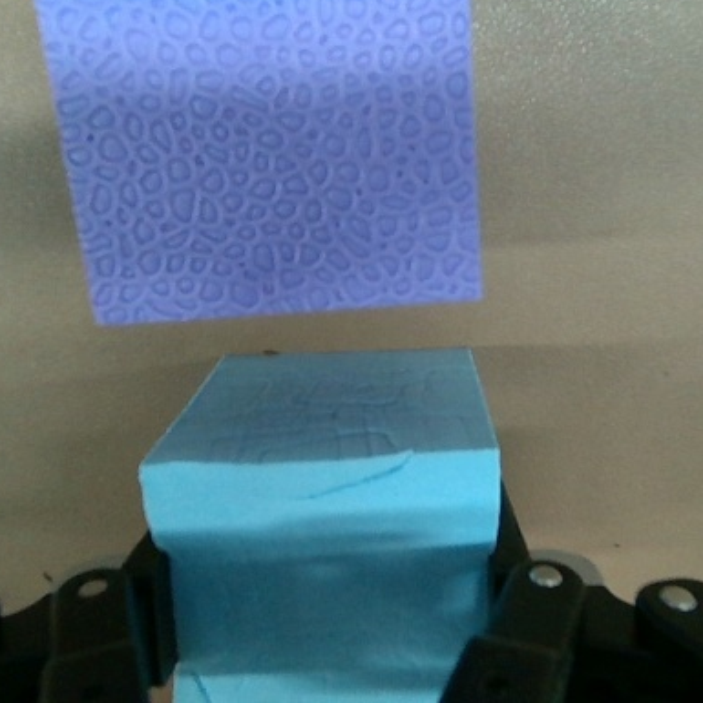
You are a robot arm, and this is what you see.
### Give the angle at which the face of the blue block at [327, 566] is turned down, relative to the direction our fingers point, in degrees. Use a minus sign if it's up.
6

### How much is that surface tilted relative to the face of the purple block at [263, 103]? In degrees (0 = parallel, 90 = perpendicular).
6 deg

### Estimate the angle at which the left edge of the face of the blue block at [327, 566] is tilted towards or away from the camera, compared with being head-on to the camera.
Away by 5 deg

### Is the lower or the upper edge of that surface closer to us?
Upper

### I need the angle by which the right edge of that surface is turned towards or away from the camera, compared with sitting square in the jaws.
0 deg

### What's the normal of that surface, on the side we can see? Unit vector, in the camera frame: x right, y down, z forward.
[-0.05, 0.33, -0.94]

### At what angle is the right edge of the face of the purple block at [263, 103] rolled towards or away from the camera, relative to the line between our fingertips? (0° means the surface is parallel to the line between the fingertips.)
Towards by 1 deg

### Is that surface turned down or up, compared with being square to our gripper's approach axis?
Down

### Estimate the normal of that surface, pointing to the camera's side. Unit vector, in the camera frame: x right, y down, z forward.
[-0.06, 0.42, -0.90]

